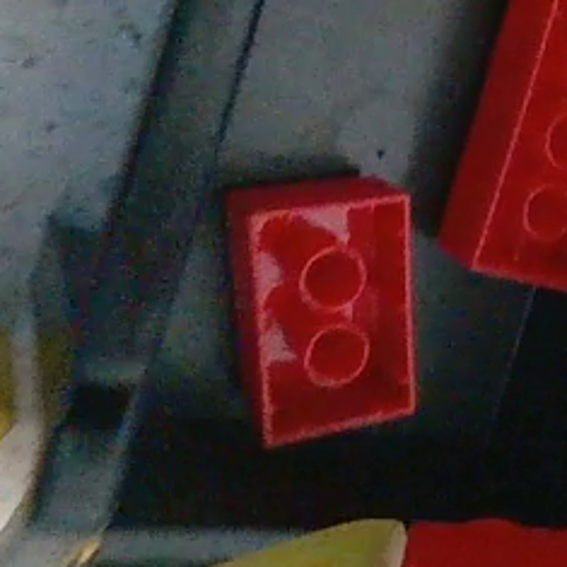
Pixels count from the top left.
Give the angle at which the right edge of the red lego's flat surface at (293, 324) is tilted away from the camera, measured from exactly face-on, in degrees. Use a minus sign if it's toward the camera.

8

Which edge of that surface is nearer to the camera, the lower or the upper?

the upper edge

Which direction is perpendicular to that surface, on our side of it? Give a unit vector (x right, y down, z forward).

(0.12, 0.25, -0.96)

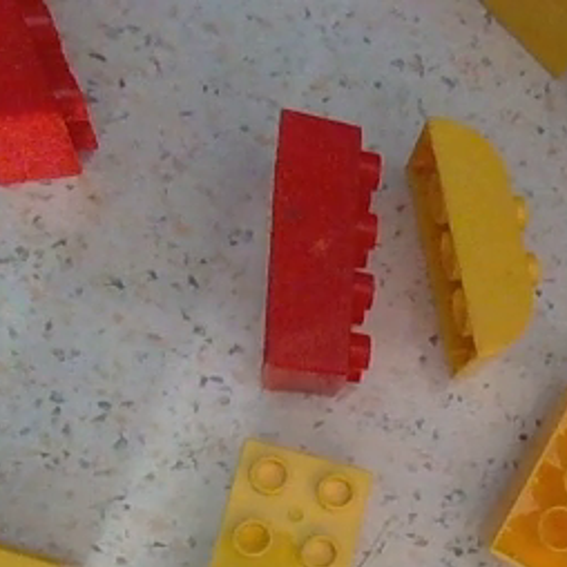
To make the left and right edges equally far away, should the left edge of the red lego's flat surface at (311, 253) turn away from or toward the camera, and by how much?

turn it away from the camera by 3°

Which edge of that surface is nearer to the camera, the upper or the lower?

the lower edge

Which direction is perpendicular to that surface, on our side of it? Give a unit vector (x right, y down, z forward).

(0.02, -0.28, -0.96)

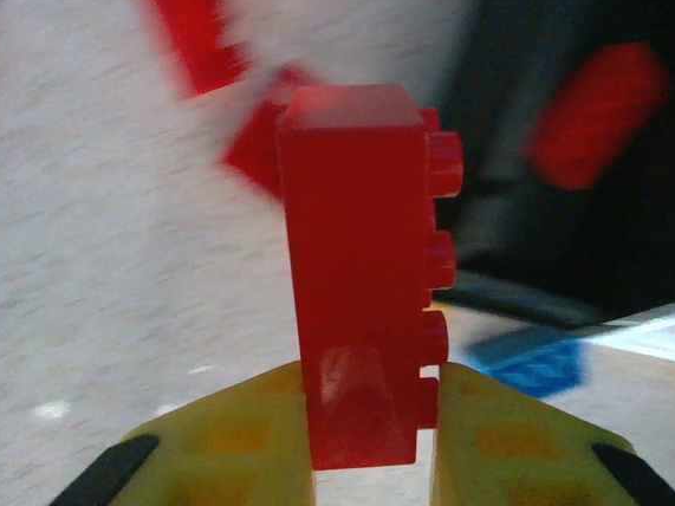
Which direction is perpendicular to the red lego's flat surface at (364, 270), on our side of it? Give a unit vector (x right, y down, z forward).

(0.04, 0.44, -0.90)

